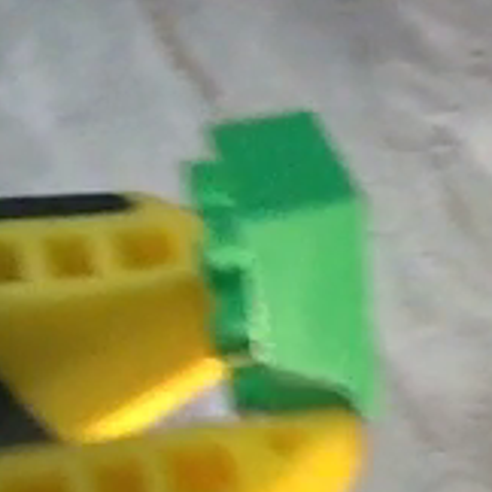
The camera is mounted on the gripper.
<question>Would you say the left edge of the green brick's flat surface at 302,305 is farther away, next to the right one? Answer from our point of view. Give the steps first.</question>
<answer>Normal (right, down, forward): [0.16, 0.48, -0.86]
Result: No.</answer>
